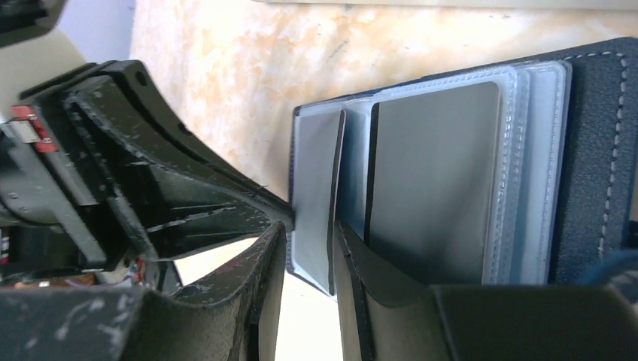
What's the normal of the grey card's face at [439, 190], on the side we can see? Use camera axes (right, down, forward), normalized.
x=-0.84, y=-0.05, z=-0.54
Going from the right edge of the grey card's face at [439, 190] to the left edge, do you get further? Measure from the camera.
Yep
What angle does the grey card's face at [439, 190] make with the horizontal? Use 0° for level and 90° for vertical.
9°
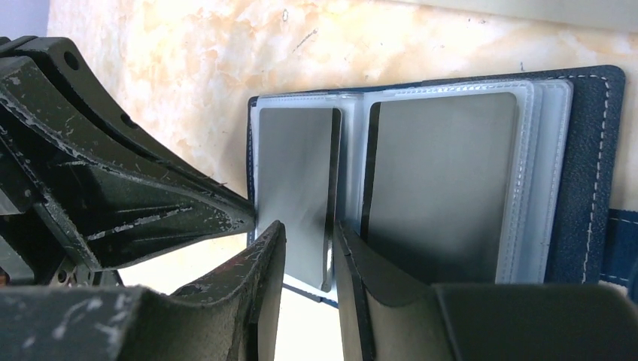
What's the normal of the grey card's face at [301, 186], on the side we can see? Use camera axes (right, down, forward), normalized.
x=-0.67, y=0.08, z=-0.74
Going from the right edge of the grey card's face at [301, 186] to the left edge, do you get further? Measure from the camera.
Yep
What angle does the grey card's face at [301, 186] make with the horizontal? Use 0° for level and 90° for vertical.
5°
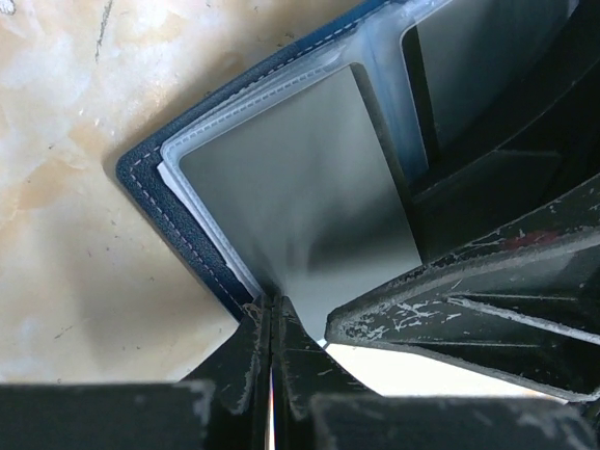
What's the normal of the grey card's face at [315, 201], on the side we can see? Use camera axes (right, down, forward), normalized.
x=0.28, y=0.37, z=-0.88
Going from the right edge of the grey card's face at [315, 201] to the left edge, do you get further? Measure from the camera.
Nope
